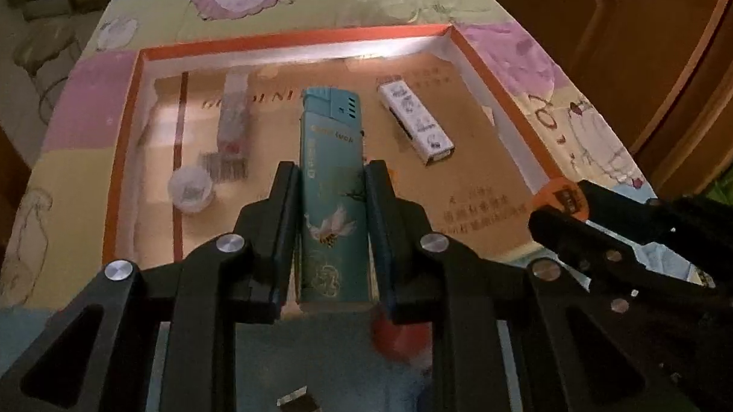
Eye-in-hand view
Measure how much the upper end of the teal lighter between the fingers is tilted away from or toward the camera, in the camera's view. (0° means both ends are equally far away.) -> away from the camera by 20°
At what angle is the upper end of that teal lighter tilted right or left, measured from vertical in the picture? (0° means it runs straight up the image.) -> left by 2°
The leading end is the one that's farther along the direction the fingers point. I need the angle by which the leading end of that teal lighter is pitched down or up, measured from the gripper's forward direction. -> up by 38°
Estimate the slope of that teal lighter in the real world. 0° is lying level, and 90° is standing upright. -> 13°
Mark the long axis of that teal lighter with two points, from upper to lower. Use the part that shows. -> (329,87) and (338,302)
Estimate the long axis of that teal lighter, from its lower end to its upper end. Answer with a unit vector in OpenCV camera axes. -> (-0.08, -0.95, 0.29)
